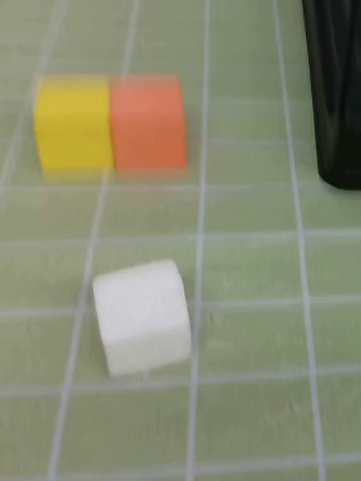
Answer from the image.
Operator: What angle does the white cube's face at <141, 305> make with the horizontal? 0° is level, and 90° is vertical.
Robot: 8 degrees
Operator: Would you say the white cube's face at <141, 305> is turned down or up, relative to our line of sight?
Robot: up
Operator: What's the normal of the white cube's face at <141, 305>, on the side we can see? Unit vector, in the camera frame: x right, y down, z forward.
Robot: (-0.07, -0.63, -0.77)
